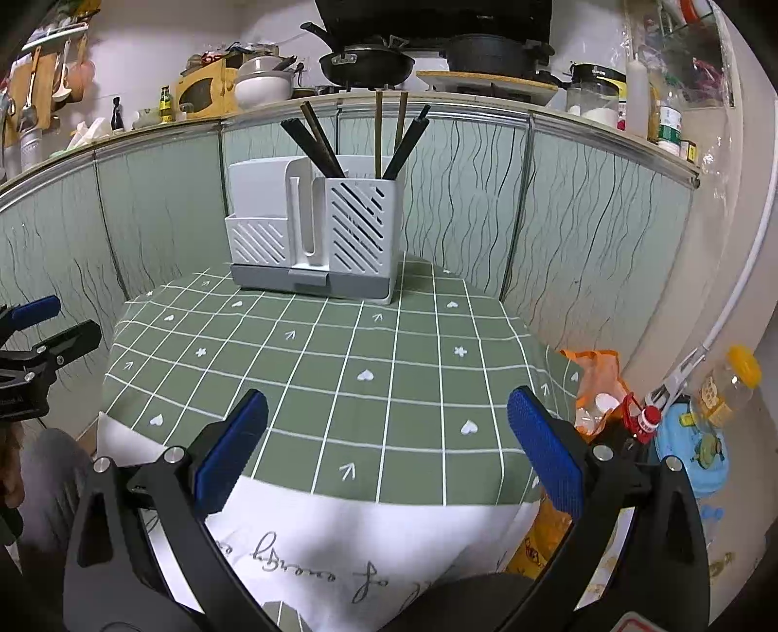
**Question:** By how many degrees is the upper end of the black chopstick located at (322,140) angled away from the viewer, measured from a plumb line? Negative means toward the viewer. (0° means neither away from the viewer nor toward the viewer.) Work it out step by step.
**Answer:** Ends: upper (303,102); lower (342,178)
Axis, lower to upper (right, down, forward): (-0.35, -0.65, -0.68)
Up: (0.05, -0.82, -0.58)
Result: -6

